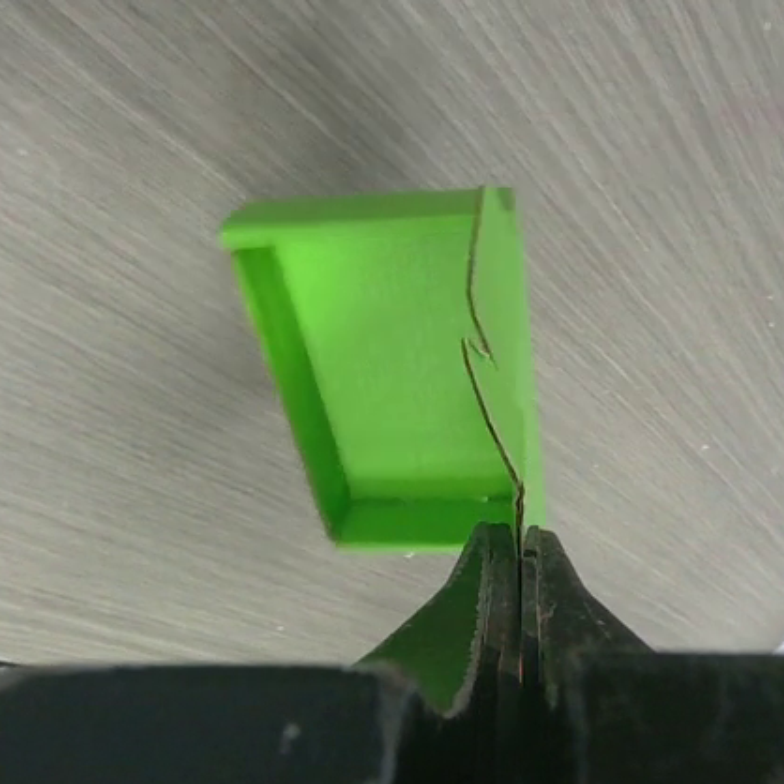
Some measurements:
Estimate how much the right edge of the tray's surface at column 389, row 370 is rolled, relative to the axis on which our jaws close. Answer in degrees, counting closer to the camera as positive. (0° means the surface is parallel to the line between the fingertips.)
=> 5
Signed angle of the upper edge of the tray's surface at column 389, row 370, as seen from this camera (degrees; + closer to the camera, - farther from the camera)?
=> 35
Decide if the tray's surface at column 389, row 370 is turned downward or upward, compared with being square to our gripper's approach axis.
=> Upward
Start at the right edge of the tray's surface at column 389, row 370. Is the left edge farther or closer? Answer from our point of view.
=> Farther
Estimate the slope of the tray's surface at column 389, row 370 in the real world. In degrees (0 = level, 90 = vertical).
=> 34 deg
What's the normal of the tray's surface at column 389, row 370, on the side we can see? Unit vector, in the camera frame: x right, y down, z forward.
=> [-0.22, 0.58, -0.79]
